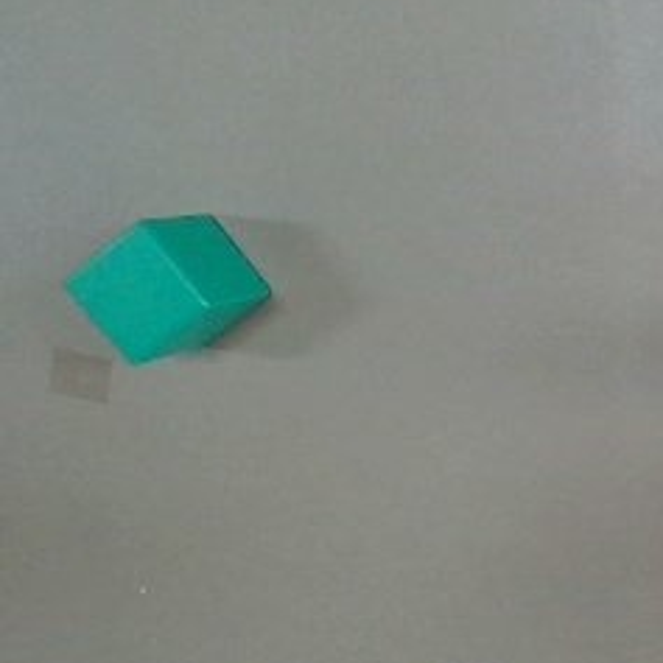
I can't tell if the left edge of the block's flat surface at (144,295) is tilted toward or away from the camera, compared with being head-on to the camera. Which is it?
away
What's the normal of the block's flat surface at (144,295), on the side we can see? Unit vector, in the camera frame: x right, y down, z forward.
(-0.45, 0.19, -0.87)
